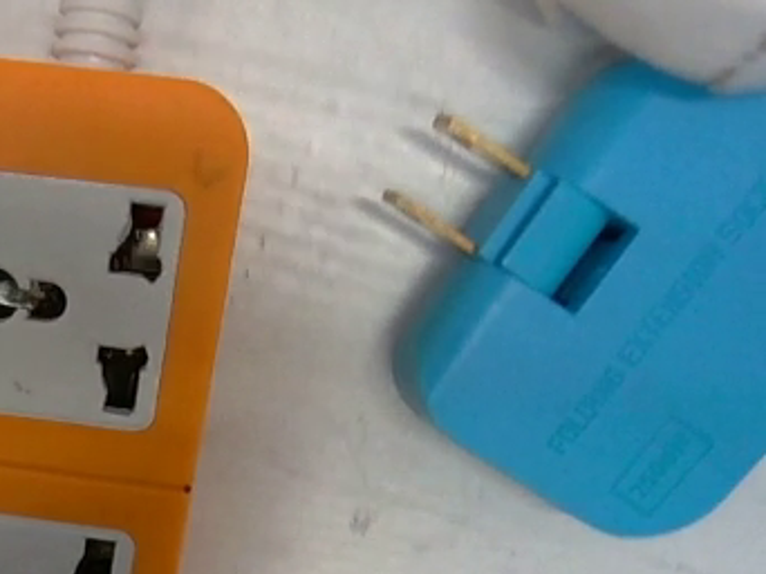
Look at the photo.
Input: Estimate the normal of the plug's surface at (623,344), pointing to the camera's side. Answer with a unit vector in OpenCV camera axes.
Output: (0.25, 0.05, -0.97)
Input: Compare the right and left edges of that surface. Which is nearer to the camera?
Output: left
